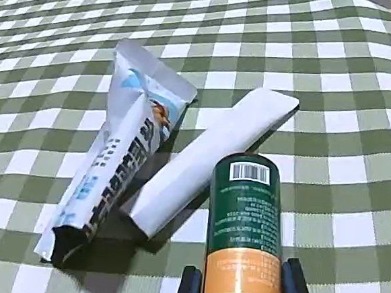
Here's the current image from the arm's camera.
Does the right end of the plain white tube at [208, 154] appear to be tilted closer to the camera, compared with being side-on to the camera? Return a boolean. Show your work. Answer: Ends: right [284, 85]; left [134, 224]
Axis, left to right (right, down, forward): x=0.60, y=-0.53, z=0.60
Result: false
